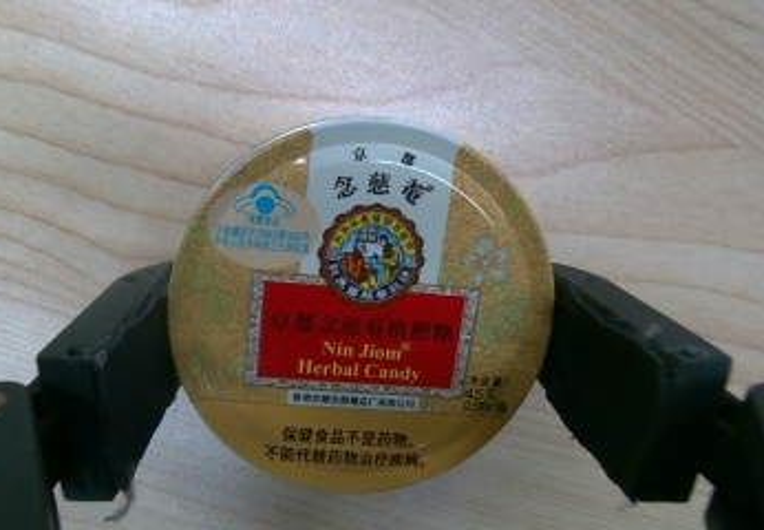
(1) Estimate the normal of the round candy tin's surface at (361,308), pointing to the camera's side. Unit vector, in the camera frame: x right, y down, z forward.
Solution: [0.18, 0.21, -0.96]
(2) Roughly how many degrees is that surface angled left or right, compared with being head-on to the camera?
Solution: Right by 8 deg.
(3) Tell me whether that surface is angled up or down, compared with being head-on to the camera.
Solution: Down.
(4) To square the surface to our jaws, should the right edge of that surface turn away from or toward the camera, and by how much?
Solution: Turn it toward the camera by 2 deg.
